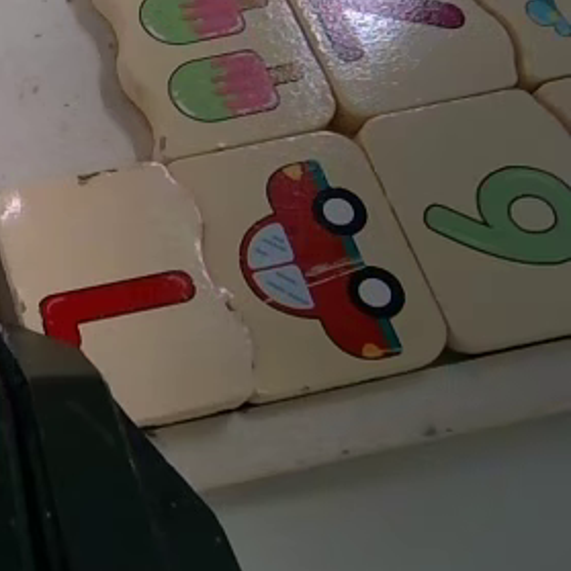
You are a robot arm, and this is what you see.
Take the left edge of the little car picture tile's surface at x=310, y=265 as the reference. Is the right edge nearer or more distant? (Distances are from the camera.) more distant
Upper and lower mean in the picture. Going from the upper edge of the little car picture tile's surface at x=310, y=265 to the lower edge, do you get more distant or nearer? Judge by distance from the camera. nearer
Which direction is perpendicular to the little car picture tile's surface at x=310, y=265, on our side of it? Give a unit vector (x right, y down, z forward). (0.33, -0.34, -0.88)
